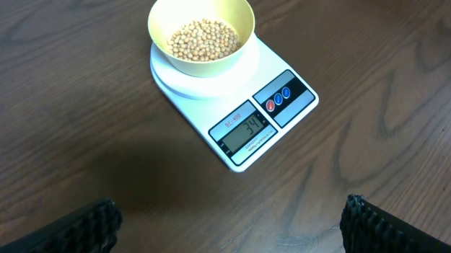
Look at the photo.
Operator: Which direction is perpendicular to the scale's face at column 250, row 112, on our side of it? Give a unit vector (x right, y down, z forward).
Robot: (0.07, -0.33, -0.94)
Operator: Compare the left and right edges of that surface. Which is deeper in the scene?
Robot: right
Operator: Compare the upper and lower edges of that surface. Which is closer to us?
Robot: lower
